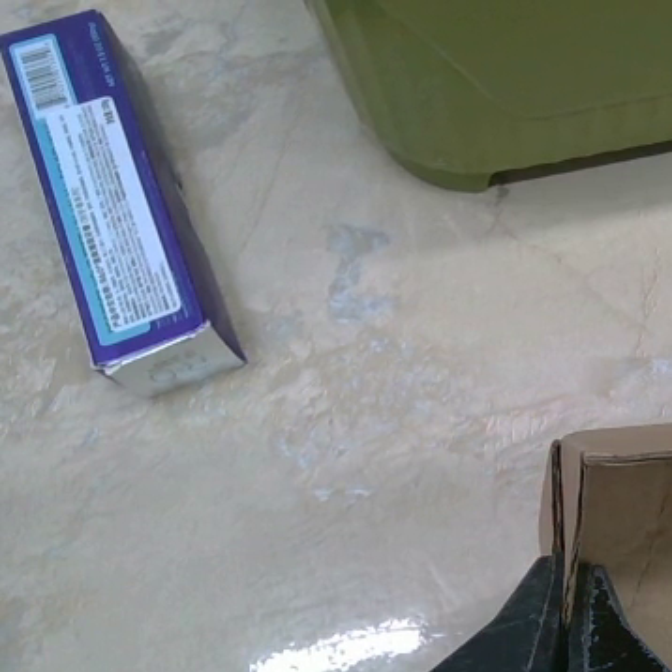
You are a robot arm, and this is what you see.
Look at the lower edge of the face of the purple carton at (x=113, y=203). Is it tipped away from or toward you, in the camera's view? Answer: Toward
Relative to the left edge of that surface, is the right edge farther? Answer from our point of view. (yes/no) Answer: No
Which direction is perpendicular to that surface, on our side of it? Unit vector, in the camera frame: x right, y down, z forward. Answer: [-0.27, -0.41, -0.87]
